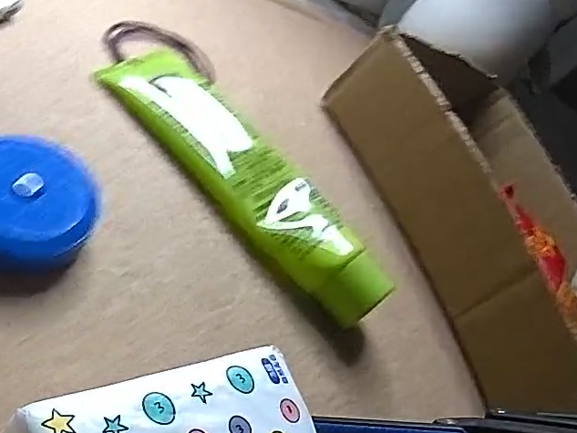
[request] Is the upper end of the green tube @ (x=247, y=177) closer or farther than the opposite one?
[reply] Farther.
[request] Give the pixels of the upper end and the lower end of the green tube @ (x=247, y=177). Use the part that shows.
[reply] (x=117, y=52) and (x=367, y=314)
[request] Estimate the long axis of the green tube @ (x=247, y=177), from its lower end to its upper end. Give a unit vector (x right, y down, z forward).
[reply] [-0.65, -0.73, 0.19]
